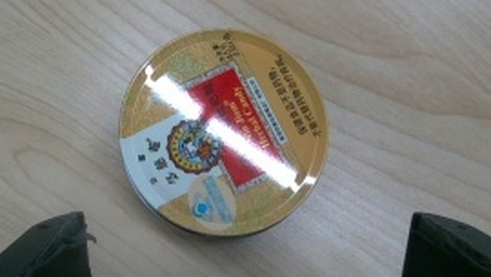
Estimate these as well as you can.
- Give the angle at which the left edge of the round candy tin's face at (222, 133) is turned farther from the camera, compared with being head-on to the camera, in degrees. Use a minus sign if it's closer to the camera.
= -6
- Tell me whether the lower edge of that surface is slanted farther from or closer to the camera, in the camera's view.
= Closer
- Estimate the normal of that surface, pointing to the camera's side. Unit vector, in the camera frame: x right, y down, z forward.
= (0.16, -0.23, -0.96)
